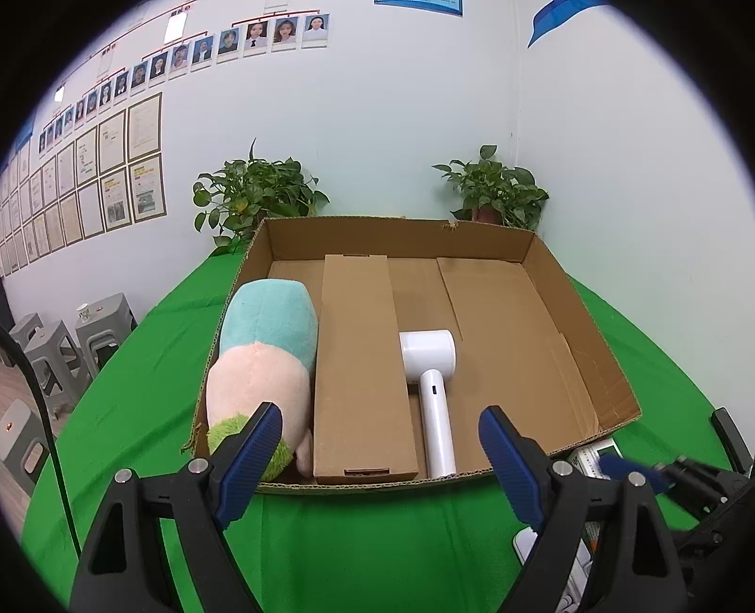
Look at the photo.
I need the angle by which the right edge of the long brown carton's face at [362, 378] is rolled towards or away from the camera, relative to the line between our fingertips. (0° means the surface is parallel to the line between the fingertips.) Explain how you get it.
Normal (right, down, forward): [0.09, -0.70, -0.71]
Line between the fingertips: [1.00, 0.01, 0.01]
Result: Away from the camera by 5 degrees.
